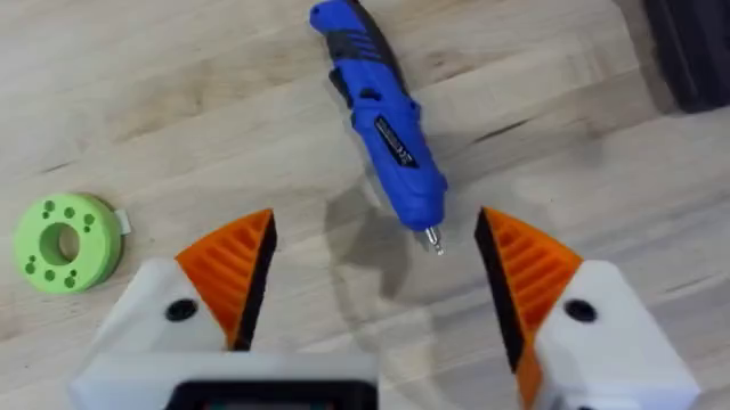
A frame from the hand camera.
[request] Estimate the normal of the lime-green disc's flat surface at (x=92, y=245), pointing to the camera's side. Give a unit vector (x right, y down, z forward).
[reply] (-0.09, 0.00, -1.00)
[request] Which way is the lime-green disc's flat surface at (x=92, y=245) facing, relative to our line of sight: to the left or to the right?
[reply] Left
